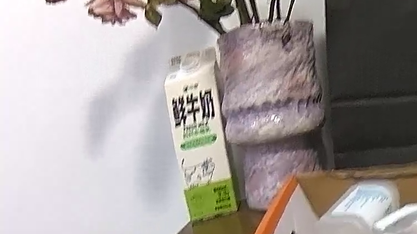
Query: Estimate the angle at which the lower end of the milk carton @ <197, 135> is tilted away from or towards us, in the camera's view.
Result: Away by 3 degrees
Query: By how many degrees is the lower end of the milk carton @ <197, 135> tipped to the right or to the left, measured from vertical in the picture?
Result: Right by 8 degrees
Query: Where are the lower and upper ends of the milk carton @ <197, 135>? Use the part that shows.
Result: <212, 217> and <189, 52>
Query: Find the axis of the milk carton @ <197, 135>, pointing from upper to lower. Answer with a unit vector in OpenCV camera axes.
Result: [0.17, 0.98, 0.01]
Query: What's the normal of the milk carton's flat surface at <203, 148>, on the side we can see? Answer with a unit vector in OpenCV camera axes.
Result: [-0.16, 0.05, -0.99]
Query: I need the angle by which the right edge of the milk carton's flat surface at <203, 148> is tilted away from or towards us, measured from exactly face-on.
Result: Towards by 10 degrees
